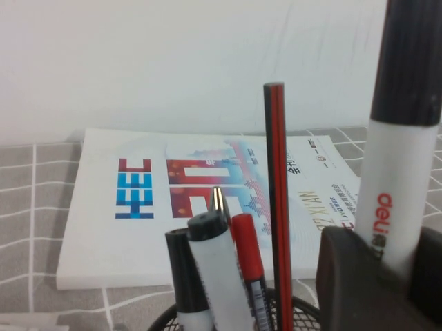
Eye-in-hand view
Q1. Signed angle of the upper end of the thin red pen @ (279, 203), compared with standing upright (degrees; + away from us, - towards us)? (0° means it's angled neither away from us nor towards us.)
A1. 11

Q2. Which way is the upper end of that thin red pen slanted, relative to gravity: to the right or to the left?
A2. Left

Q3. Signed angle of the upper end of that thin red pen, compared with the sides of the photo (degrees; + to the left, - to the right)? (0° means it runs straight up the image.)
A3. 3

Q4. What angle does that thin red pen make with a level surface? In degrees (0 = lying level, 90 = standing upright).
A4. 70°

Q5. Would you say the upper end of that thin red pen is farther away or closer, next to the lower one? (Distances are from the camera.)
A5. Closer

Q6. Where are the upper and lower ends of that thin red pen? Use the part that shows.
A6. (273, 82) and (286, 330)

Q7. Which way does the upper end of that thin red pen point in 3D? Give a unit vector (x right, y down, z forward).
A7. x=-0.09, y=-0.95, z=-0.28

